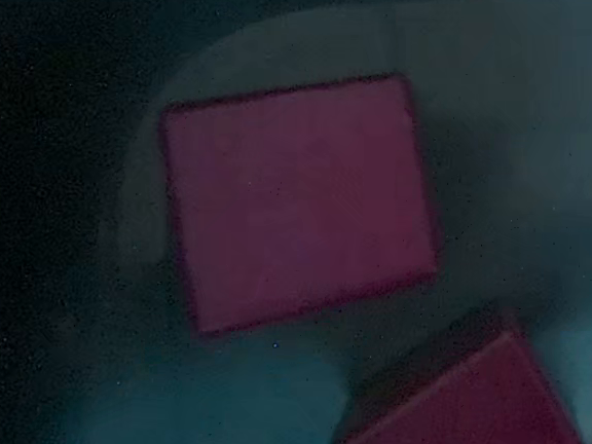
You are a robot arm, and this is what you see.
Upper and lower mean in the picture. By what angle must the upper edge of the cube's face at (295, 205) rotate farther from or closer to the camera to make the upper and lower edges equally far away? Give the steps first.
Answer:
Normal (right, down, forward): x=-0.16, y=0.07, z=-0.98
Result: turn it farther from the camera by 3°
